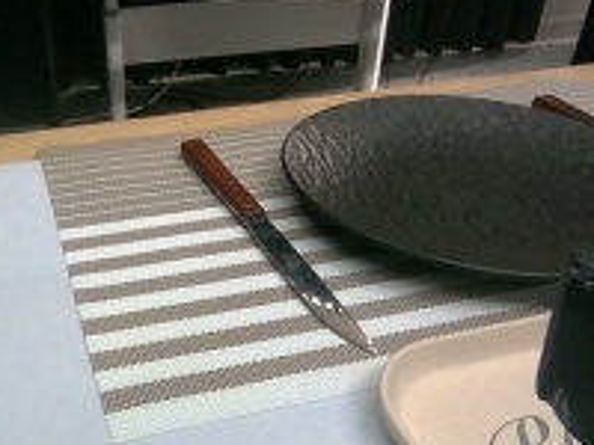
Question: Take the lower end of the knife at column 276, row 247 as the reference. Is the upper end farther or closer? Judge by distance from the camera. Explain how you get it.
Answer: Ends: upper column 186, row 139; lower column 369, row 359
Axis, lower to upper (right, down, forward): x=-0.49, y=-0.54, z=0.68
Result: Farther.

